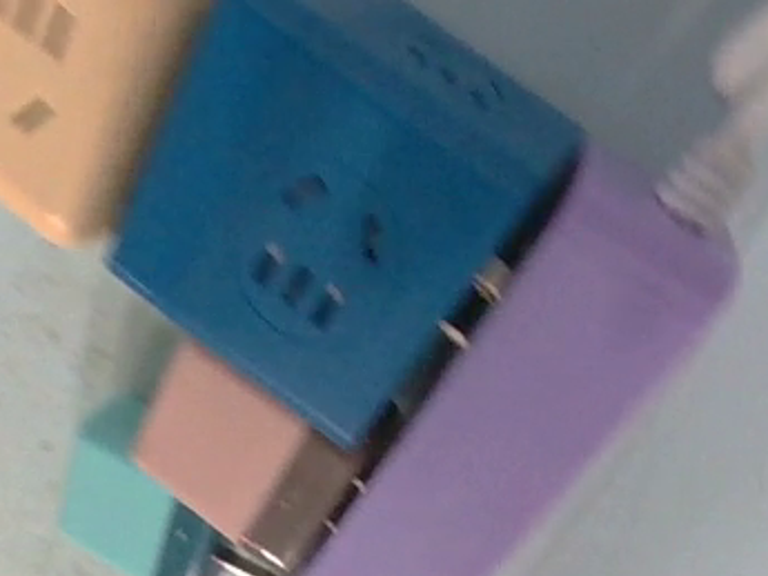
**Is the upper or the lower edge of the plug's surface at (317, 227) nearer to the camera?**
Upper

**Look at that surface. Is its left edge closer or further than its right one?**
Further

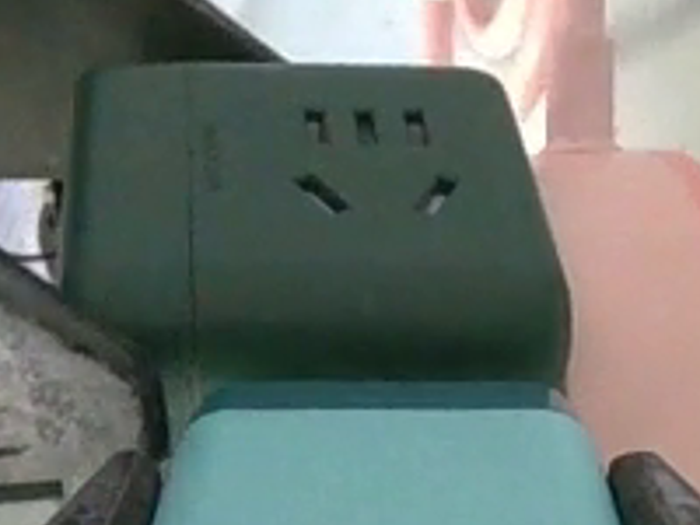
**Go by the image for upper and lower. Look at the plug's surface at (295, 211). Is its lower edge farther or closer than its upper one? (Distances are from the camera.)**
Closer

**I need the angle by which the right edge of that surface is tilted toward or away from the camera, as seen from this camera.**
1 degree away

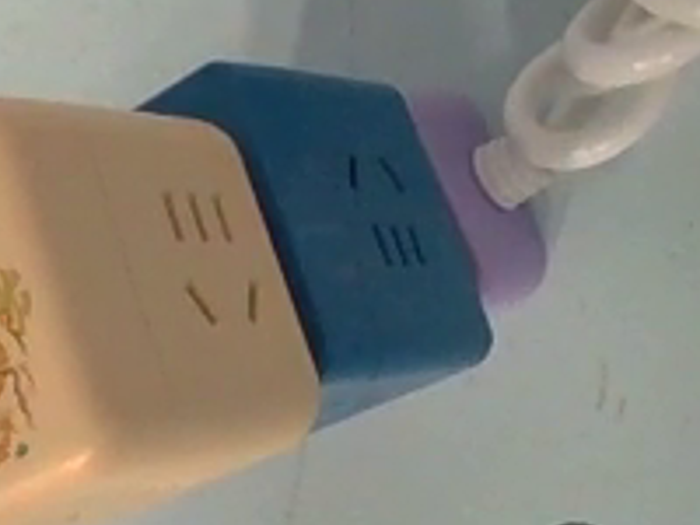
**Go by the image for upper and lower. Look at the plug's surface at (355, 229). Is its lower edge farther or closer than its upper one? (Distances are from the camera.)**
Closer

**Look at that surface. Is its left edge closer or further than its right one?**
Closer

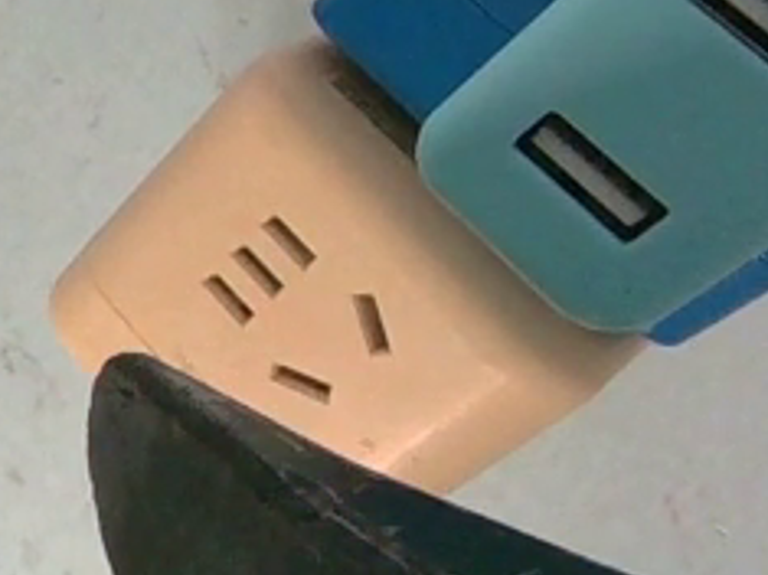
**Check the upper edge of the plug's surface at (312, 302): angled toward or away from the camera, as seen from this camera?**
Toward

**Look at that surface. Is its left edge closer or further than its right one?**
Further

